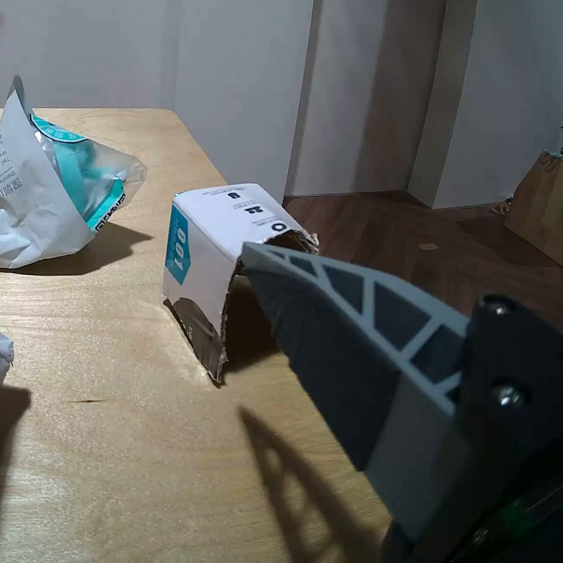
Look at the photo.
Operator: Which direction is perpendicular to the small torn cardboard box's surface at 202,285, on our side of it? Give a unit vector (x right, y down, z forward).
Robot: x=-0.75, y=0.24, z=-0.62
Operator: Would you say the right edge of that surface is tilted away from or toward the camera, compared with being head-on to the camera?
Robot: Toward.
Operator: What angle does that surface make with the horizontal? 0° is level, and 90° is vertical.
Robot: 89 degrees.
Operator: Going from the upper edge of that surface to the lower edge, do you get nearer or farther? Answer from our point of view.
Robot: Farther.
